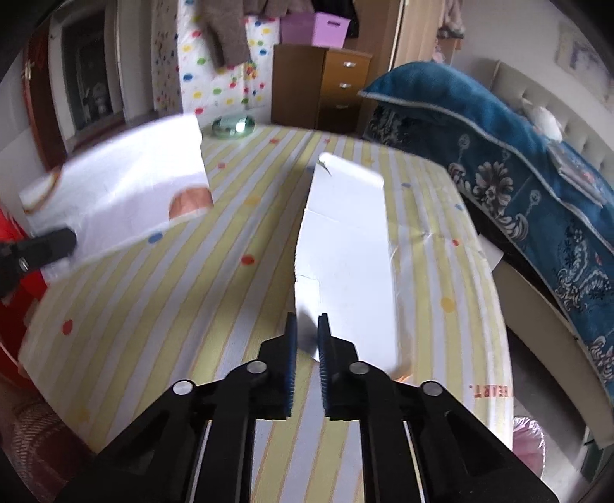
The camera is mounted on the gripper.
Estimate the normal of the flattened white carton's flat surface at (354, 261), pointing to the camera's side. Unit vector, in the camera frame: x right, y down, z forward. x=0.28, y=-0.57, z=-0.77
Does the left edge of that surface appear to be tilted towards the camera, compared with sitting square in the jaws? Yep
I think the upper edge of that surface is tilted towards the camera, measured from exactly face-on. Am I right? Nope
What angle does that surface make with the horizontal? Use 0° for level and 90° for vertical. 12°
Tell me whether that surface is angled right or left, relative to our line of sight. Right
